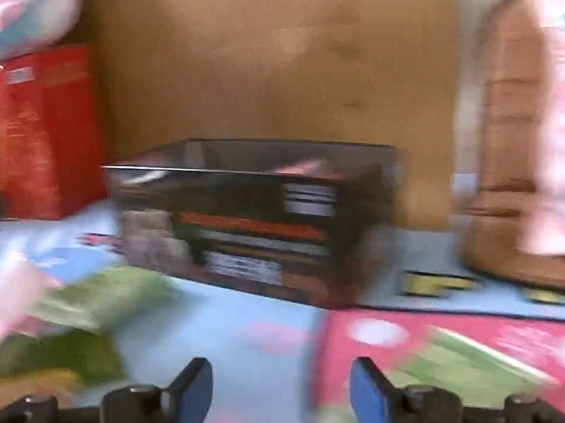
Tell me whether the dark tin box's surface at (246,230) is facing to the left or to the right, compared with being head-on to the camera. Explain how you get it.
Normal (right, down, forward): x=-0.46, y=0.27, z=-0.84
Result: Left.
